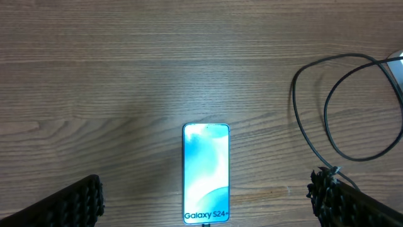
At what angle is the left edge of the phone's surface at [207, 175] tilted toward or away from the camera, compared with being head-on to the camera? Toward by 10 deg.
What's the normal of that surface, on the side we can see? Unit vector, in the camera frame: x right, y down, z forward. [0.14, -0.03, -0.99]
